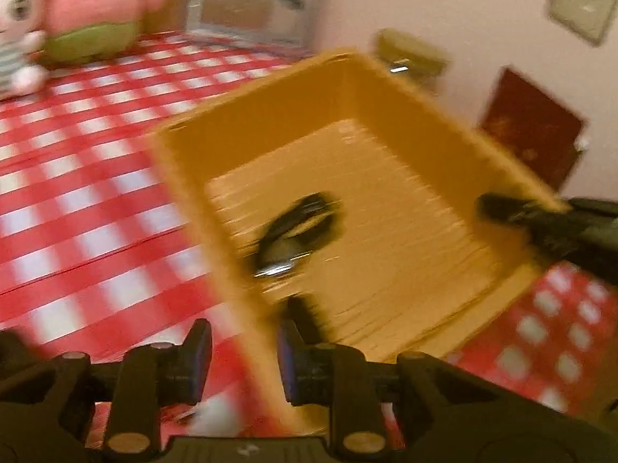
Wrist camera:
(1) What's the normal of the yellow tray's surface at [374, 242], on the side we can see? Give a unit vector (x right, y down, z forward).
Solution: (-0.07, -0.58, -0.81)
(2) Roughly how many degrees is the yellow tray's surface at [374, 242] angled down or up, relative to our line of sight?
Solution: 34° up.
